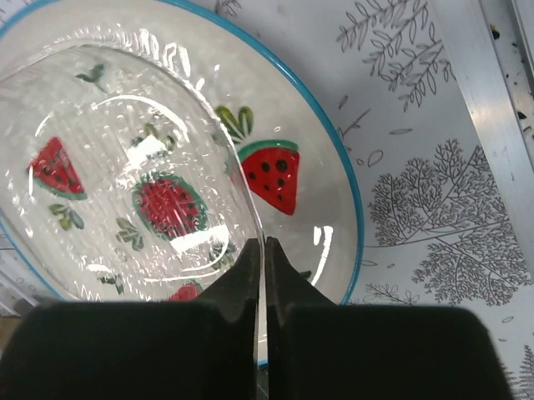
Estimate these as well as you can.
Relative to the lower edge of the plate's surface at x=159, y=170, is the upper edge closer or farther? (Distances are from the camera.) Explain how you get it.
Normal (right, down, forward): [-0.24, 0.47, -0.85]
Result: Closer.
